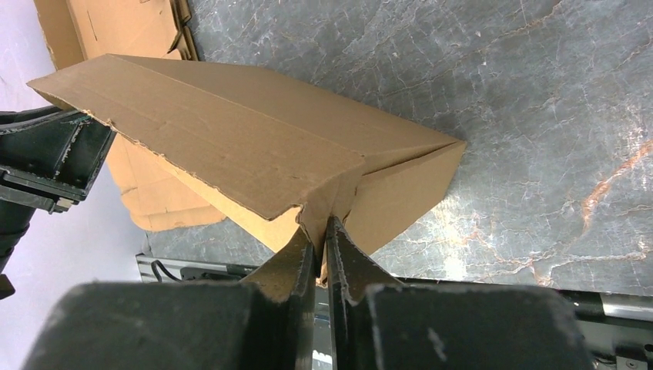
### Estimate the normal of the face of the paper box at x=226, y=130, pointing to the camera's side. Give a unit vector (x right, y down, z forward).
x=-0.07, y=-0.77, z=-0.63

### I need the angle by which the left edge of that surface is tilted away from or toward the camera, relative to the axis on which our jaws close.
away by 4°

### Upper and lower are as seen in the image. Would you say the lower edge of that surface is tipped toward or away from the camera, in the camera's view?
toward

